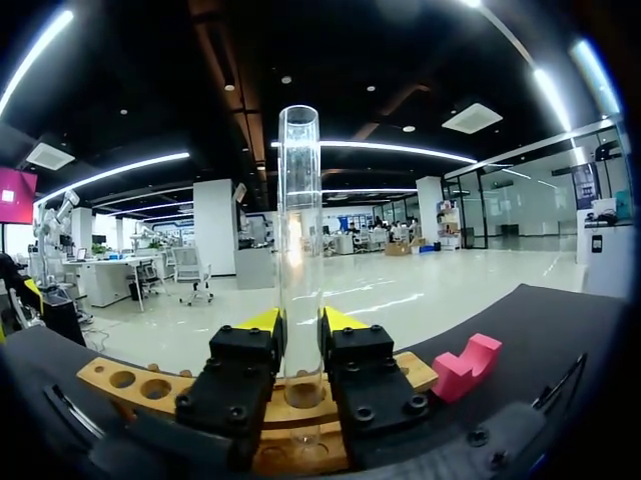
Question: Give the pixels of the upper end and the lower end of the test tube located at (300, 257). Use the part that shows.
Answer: (298, 105) and (306, 407)

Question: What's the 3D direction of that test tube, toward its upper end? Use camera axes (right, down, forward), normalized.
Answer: [-0.03, -1.00, 0.03]

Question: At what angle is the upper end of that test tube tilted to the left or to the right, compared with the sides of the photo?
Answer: To the left by 1°

